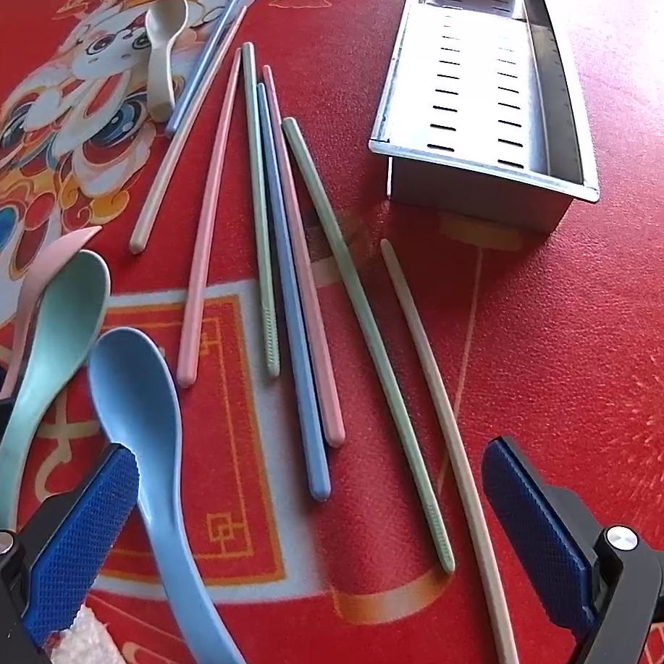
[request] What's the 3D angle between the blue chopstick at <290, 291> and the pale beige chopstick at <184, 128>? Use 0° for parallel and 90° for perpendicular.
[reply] 18°
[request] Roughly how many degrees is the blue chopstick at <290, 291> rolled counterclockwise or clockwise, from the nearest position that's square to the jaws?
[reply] 11° CCW
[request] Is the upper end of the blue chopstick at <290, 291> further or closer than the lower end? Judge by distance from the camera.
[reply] further
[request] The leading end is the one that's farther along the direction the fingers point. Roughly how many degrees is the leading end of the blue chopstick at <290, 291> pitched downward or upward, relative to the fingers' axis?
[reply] 53° up
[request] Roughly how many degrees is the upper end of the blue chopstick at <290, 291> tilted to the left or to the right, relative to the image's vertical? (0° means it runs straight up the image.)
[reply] 9° left
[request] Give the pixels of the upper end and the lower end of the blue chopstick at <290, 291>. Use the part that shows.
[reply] <259, 83> and <322, 500>
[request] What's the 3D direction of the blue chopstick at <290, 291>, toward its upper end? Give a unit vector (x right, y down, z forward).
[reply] x=-0.17, y=-0.92, z=0.36
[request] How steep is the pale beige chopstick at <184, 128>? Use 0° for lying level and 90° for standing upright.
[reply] 1°
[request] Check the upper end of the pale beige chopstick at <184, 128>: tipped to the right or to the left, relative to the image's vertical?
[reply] right
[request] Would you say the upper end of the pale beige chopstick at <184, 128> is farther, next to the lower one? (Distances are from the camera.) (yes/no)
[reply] yes
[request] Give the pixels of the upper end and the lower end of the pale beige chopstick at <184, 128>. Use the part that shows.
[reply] <245, 8> and <133, 253>
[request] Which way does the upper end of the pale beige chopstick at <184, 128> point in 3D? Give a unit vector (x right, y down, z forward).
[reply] x=0.15, y=-0.93, z=0.33
